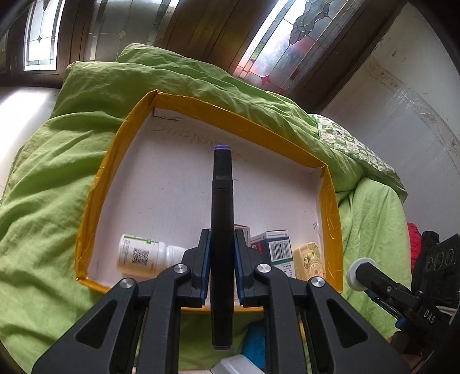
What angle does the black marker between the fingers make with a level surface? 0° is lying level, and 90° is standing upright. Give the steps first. Ends: upper column 221, row 145; lower column 223, row 349
Axis, lower to upper (right, down, forward): (-0.02, -0.94, 0.33)
Up: (0.45, -0.46, -0.76)
Result: 10 deg.
